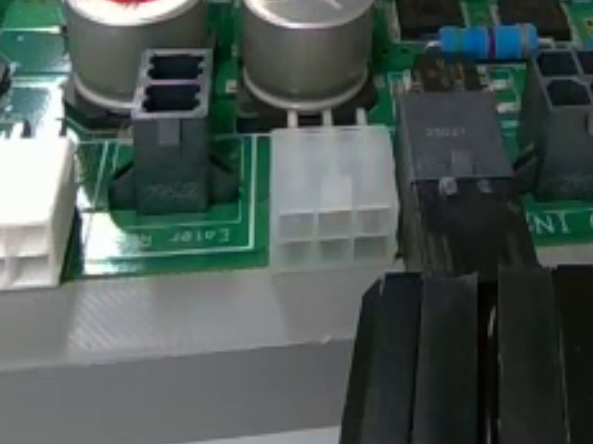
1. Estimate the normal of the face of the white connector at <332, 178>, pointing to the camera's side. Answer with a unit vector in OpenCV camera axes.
x=-0.05, y=-0.67, z=-0.74
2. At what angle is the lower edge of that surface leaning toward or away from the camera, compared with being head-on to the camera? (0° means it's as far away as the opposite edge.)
Toward the camera by 45 degrees.
